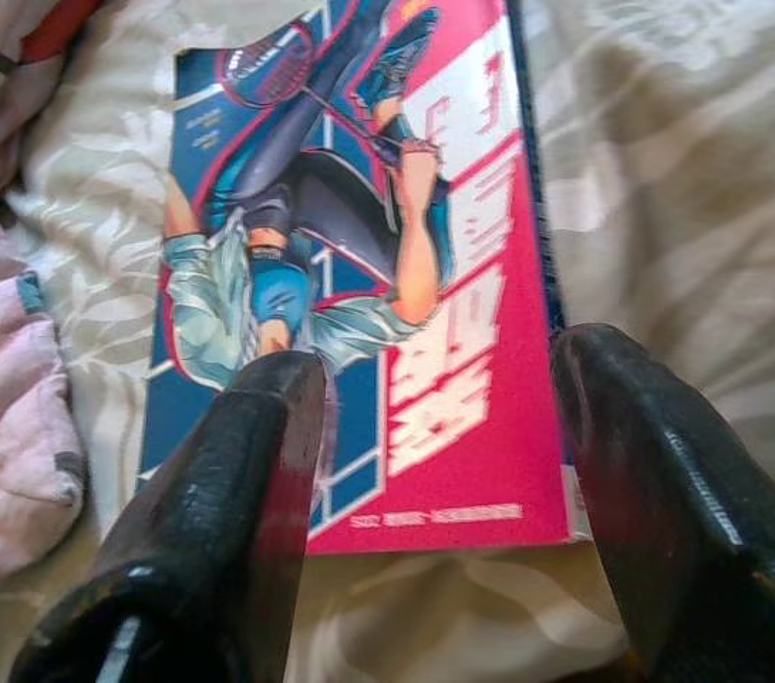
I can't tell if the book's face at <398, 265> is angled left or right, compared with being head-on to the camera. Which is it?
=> left
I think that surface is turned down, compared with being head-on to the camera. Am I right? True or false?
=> false
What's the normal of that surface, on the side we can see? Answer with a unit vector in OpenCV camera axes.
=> (-0.52, -0.24, -0.82)
